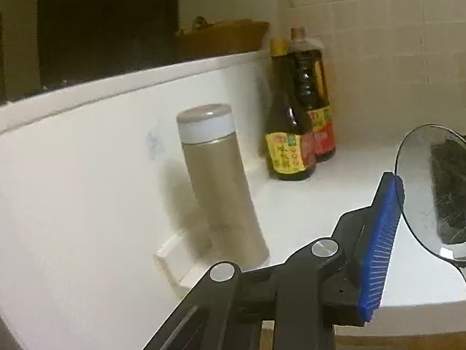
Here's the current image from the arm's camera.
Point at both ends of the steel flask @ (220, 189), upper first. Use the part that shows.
(199, 105) and (251, 269)
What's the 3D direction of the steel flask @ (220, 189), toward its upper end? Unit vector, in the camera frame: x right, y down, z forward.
x=-0.26, y=-0.92, z=-0.31
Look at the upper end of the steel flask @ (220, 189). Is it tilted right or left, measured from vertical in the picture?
left
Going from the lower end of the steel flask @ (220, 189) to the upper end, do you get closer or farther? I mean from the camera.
closer
